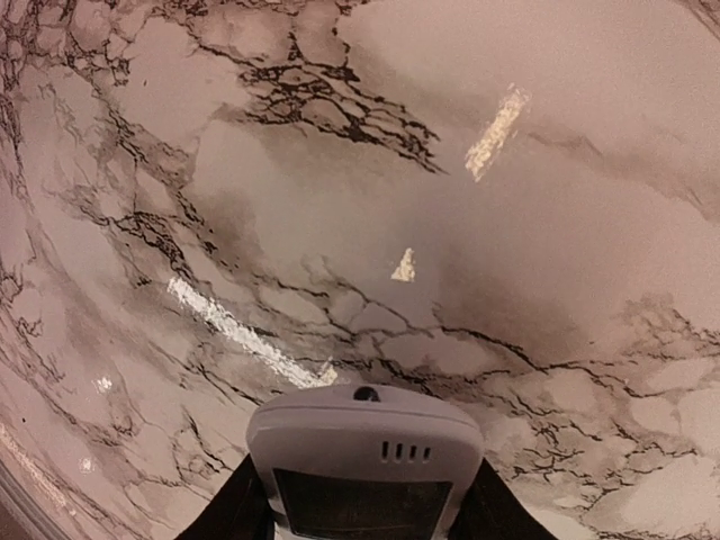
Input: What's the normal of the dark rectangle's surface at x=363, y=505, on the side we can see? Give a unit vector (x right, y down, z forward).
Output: [-0.08, 0.39, -0.92]
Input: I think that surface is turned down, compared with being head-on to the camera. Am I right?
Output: Yep.
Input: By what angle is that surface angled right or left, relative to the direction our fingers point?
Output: 6° left.
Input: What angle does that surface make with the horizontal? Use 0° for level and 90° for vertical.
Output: 14°.
